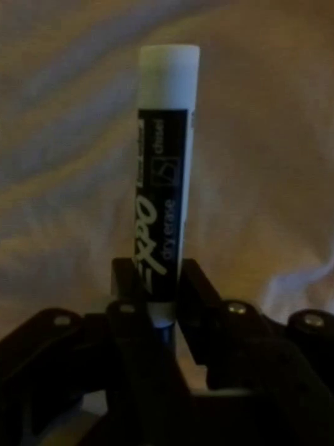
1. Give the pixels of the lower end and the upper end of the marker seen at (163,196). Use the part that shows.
(154,340) and (171,44)
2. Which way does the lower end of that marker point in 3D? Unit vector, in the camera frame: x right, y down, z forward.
x=-0.06, y=0.95, z=0.31
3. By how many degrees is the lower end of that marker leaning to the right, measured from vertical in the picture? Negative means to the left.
-3
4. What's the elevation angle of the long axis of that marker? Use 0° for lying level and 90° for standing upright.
3°
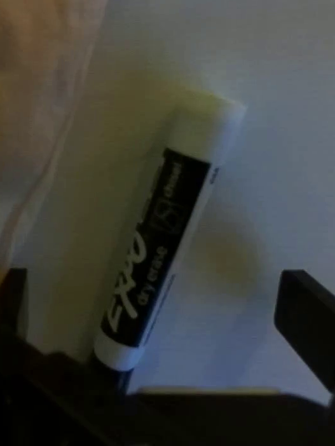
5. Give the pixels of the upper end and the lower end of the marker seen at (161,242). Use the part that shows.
(216,97) and (107,384)
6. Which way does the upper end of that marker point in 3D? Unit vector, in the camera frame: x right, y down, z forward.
x=0.34, y=-0.92, z=-0.19
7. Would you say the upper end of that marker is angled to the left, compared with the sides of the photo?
no
